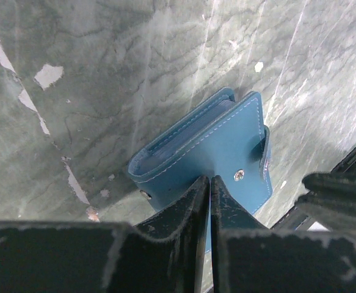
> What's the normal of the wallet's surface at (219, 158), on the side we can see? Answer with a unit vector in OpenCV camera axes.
(0.53, 0.45, -0.72)
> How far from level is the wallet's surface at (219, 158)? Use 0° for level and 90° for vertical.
3°.
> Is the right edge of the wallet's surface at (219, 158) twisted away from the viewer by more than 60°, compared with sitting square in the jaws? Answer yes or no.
No.
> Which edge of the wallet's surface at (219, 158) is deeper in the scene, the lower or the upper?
Lower.
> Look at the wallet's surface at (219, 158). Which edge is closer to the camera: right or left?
Left.
